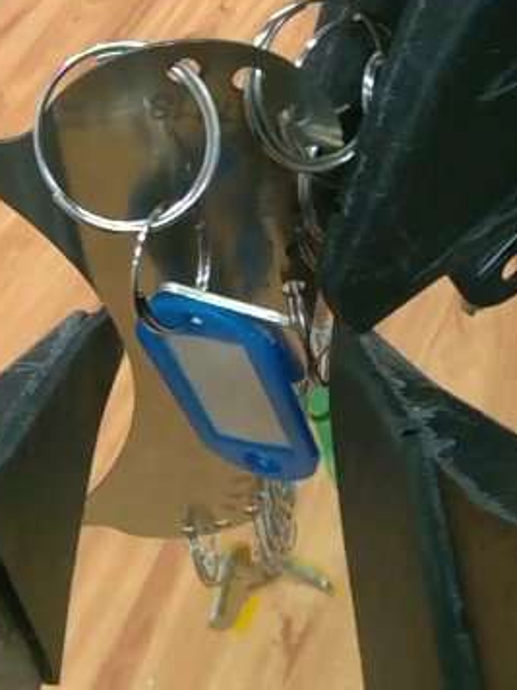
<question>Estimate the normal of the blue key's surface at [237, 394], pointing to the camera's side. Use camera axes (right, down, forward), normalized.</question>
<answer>[-0.17, 0.77, -0.61]</answer>
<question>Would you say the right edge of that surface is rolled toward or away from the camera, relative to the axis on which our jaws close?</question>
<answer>toward the camera</answer>
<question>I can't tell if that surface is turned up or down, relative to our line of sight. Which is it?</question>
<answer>down</answer>
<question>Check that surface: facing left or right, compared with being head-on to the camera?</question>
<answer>left</answer>
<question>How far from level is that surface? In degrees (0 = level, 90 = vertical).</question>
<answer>84°</answer>
